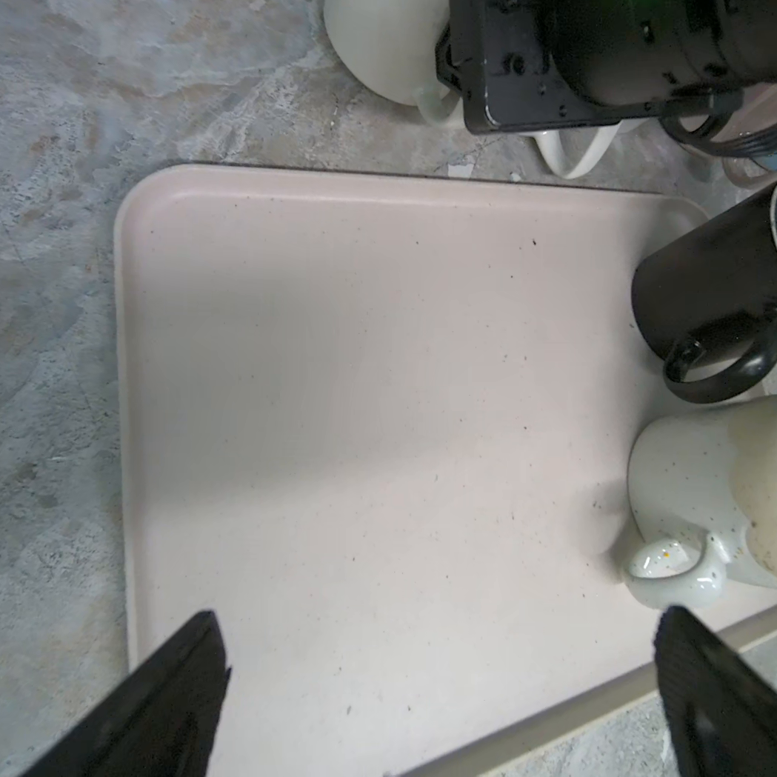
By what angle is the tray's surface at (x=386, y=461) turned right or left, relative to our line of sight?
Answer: 17 degrees right.
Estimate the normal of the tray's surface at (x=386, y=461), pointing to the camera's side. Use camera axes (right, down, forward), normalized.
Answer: (0.29, -0.19, -0.94)
